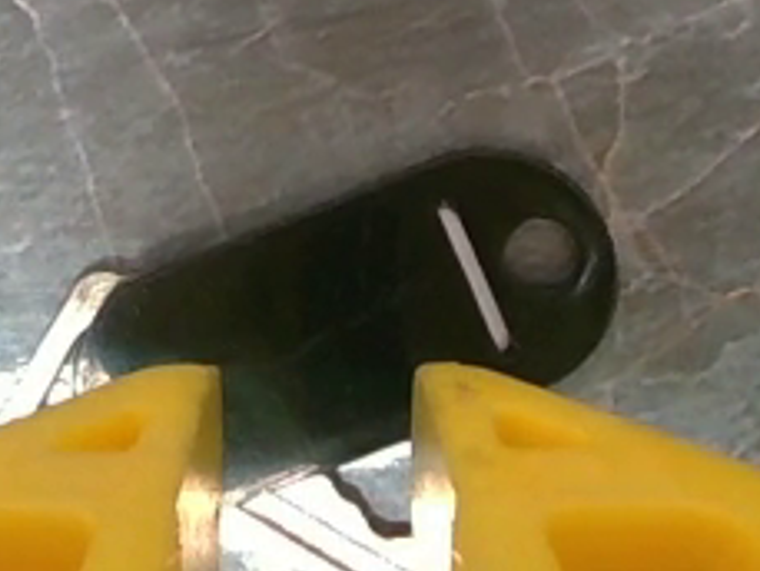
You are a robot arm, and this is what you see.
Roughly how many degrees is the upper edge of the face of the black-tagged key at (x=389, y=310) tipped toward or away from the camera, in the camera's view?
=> 22° toward
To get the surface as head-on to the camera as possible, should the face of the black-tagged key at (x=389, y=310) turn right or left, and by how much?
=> turn it 2° right
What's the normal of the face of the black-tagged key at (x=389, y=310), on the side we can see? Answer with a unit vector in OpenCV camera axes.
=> [-0.04, 0.35, -0.93]
